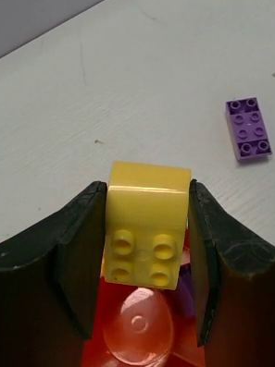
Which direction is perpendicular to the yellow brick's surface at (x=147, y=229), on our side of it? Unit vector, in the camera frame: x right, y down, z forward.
[-0.07, 0.48, -0.87]
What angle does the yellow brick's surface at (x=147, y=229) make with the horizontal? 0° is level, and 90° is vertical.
48 degrees.
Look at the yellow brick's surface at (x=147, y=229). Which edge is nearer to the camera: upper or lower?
Upper.
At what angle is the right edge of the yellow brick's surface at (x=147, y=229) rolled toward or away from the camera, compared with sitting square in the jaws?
0 degrees.
